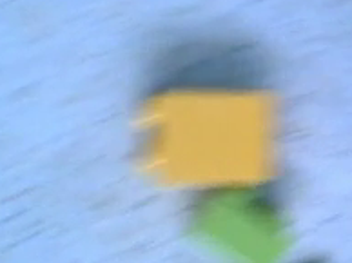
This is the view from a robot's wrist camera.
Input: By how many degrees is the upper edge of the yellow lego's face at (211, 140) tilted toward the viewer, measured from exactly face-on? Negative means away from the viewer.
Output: 6
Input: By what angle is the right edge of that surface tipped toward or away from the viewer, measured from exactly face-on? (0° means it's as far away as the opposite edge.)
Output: 4 degrees away
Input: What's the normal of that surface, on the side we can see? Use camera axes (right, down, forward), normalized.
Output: [0.02, 0.09, -1.00]
